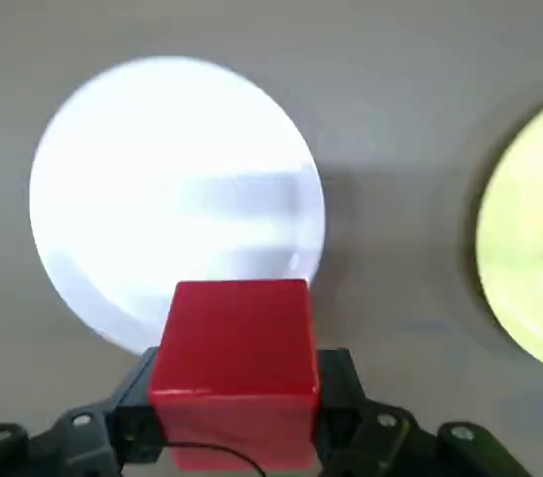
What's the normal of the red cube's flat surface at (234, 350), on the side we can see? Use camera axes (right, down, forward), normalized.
x=-0.01, y=-0.84, z=-0.54
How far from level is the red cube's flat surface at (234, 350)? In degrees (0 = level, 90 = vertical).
67 degrees.
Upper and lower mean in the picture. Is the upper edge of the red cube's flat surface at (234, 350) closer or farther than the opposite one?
Farther.
